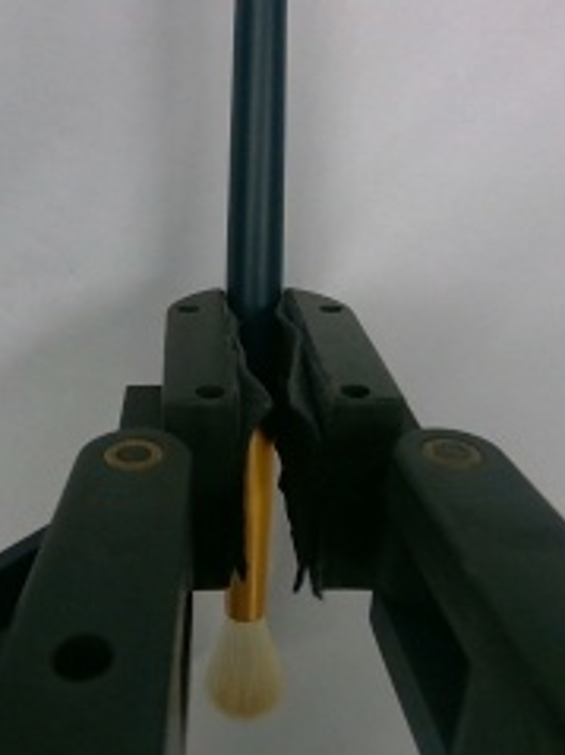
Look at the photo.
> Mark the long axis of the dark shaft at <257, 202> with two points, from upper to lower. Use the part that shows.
<261, 1> and <253, 380>
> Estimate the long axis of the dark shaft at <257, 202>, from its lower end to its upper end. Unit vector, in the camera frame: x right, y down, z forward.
[0.03, -0.98, -0.20]
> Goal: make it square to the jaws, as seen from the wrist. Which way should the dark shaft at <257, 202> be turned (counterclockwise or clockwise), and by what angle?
0 deg.
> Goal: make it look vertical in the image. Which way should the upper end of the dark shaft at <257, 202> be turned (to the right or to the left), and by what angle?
Turn it left by 1 deg.
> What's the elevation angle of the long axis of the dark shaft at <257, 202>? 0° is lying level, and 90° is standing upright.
1 deg.
